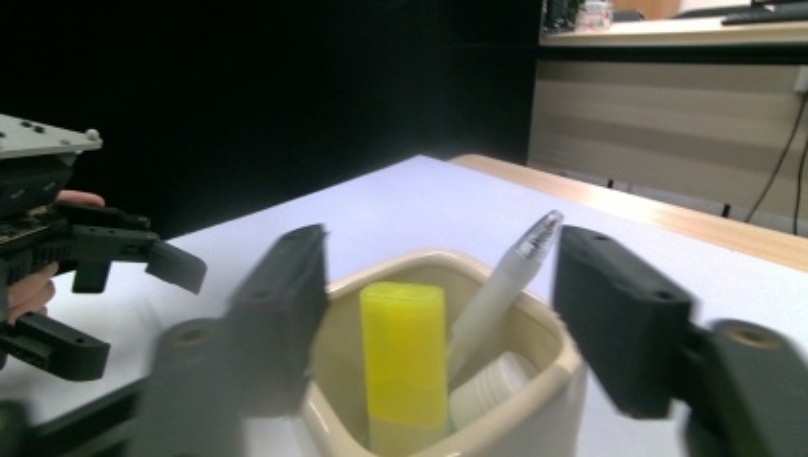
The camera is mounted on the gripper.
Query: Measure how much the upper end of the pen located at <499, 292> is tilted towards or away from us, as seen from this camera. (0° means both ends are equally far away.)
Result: Towards by 24°
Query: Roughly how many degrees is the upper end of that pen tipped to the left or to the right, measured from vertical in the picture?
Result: Right by 37°
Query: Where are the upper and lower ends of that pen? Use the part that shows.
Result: <559, 212> and <440, 371>
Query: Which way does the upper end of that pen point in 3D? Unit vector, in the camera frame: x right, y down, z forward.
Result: [0.47, -0.80, -0.38]
